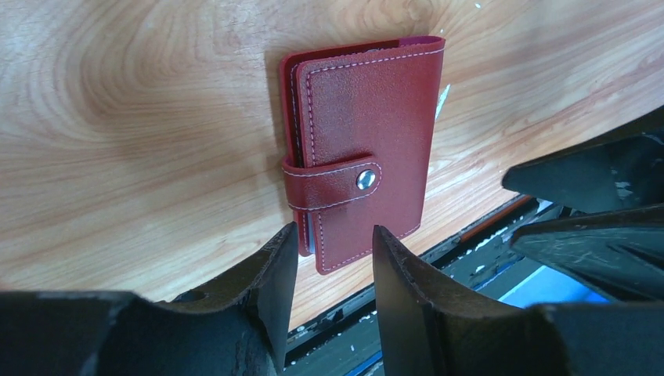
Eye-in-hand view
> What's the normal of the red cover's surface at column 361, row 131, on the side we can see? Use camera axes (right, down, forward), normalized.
(0.50, 0.43, -0.75)
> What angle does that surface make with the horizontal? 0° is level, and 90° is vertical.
2°
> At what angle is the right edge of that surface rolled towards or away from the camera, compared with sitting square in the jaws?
31° away
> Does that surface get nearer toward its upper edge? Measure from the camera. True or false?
true
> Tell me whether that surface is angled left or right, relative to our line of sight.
right
